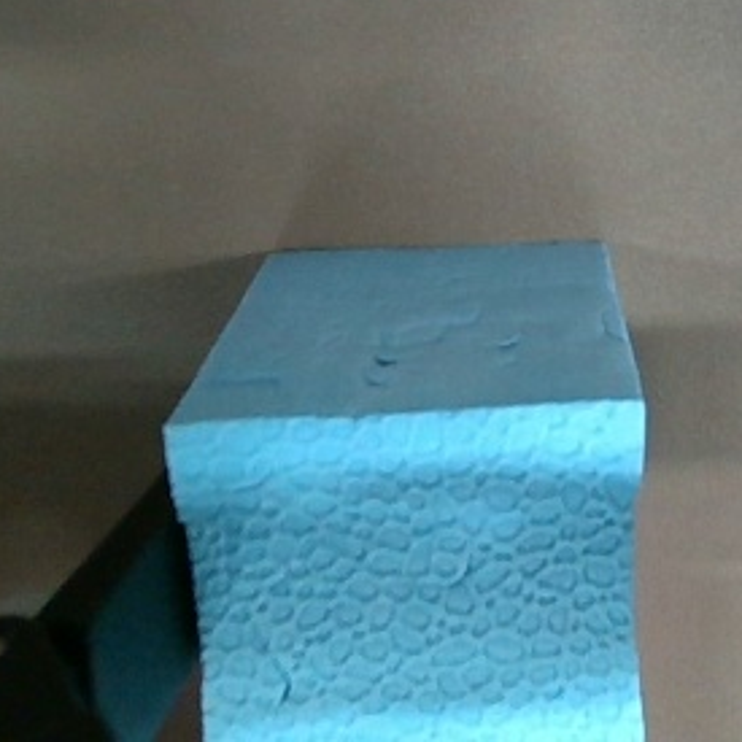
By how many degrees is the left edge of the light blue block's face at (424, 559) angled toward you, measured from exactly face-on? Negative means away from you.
-6
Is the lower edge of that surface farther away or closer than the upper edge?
Farther away.
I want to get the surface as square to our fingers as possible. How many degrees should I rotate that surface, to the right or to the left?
Turn it 3° left.
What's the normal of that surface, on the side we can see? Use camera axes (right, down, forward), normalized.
[-0.14, 0.33, -0.93]
